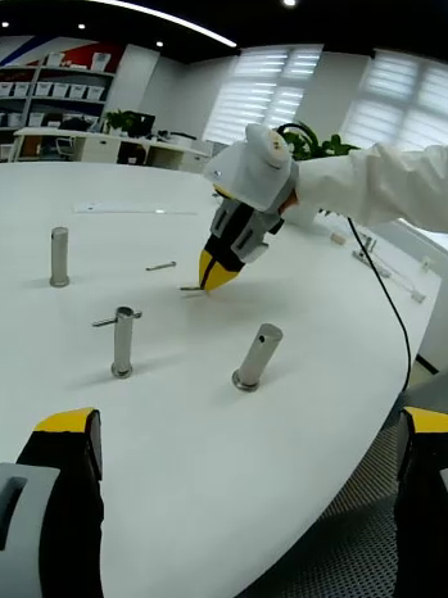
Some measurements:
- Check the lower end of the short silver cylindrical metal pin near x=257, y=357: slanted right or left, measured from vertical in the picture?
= Left.
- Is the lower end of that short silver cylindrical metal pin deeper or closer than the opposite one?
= Deeper.
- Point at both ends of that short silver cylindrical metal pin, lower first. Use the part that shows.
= x=240, y=389 and x=274, y=325
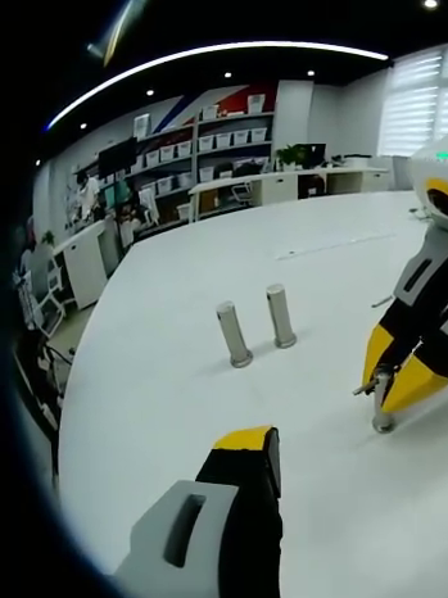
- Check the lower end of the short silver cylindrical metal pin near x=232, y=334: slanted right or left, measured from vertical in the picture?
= Right.
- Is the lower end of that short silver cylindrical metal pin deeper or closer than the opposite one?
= Deeper.
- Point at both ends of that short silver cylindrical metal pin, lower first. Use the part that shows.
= x=243, y=366 and x=223, y=302
